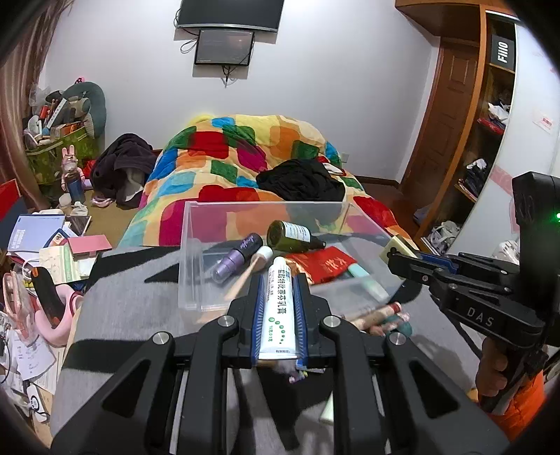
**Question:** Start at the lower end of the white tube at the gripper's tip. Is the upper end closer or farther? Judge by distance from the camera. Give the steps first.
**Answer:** Ends: upper x=280, y=256; lower x=278, y=360
Axis, lower to upper (right, down, forward): x=0.02, y=-0.43, z=0.90
Result: farther

